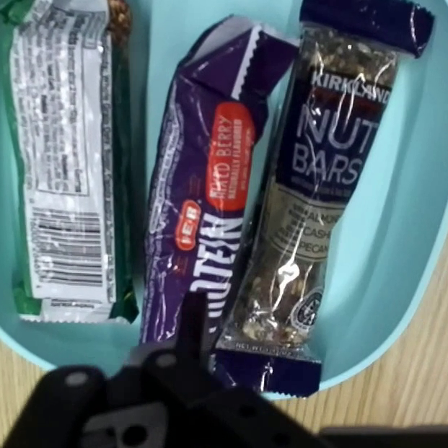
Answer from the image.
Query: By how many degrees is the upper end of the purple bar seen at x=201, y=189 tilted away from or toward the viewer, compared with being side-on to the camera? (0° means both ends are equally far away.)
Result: 23° toward
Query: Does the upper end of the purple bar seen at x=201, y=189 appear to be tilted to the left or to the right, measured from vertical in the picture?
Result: right
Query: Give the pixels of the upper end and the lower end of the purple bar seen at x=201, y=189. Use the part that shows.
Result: x=234, y=14 and x=170, y=352
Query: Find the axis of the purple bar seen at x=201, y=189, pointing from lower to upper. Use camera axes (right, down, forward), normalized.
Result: (0.19, -0.89, -0.40)
